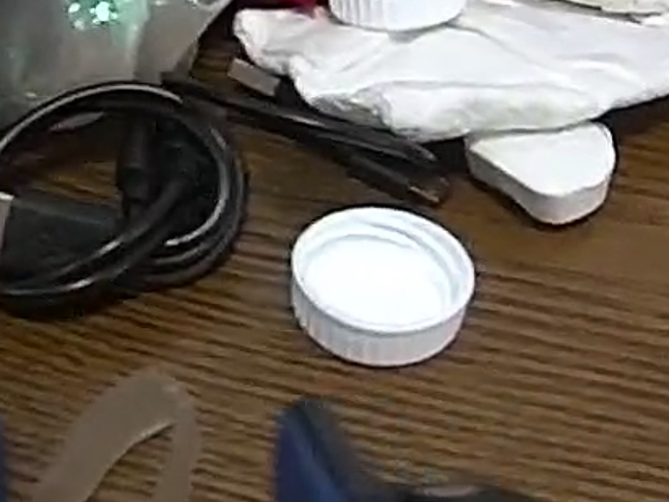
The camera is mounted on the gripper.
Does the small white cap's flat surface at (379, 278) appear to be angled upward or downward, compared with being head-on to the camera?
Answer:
up
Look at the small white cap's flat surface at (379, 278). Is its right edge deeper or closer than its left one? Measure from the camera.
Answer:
deeper
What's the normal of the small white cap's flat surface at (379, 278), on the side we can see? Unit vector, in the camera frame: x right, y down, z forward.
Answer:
[0.08, -0.74, -0.67]
